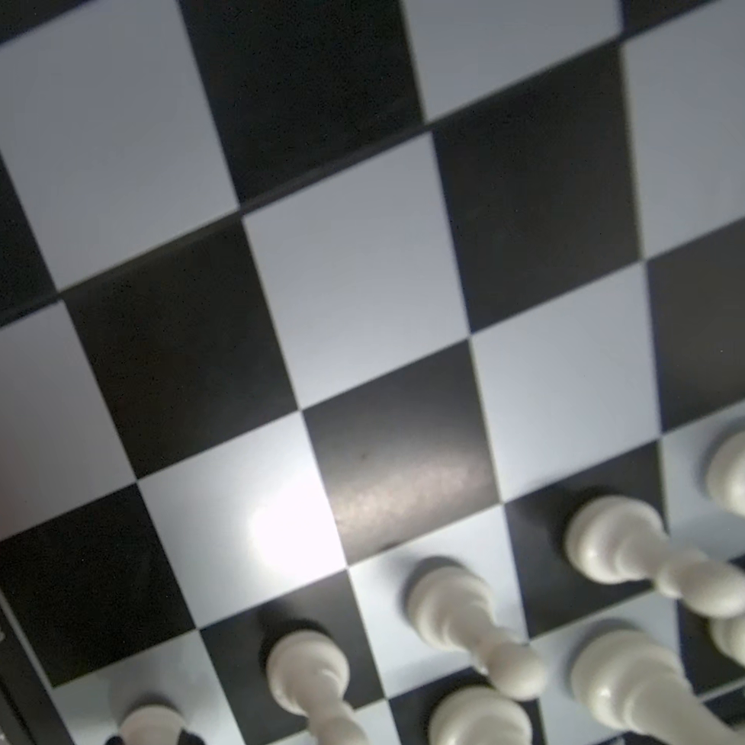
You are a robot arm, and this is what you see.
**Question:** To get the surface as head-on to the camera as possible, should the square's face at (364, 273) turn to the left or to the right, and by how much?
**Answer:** Turn it to the left by 25°

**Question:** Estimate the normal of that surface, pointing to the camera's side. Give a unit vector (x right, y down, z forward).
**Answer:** [0.44, 0.14, -0.89]

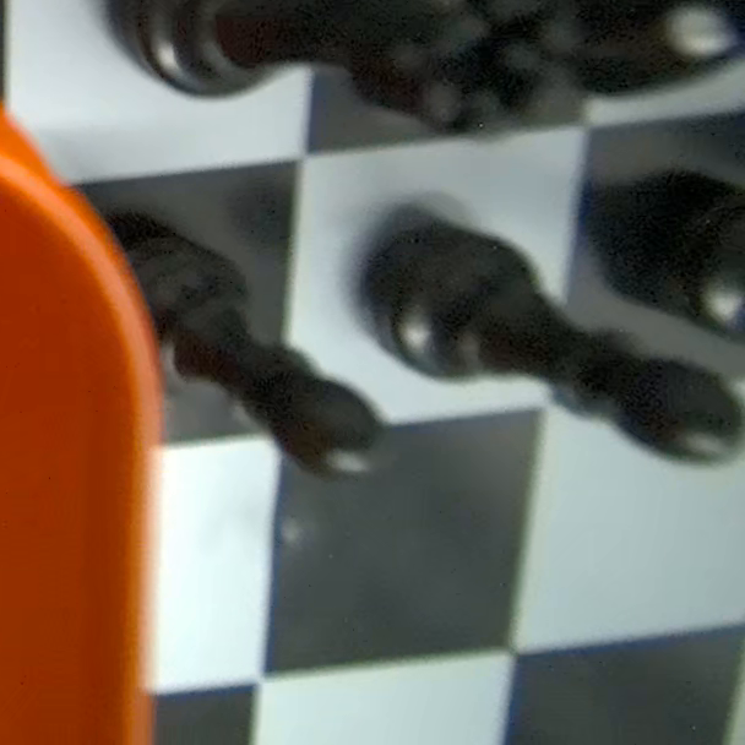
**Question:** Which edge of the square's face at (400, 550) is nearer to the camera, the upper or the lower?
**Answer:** The upper edge

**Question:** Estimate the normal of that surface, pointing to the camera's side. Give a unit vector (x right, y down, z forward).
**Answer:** [0.66, 0.45, -0.60]

